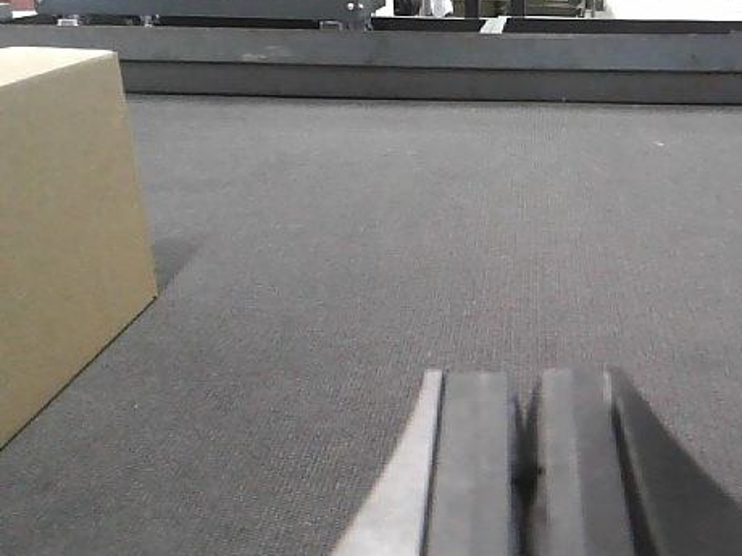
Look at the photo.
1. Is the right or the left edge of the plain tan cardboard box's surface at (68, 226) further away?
right
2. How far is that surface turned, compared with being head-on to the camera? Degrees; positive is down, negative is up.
-2
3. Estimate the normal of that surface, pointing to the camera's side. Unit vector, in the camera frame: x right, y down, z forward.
(0.97, -0.02, -0.23)
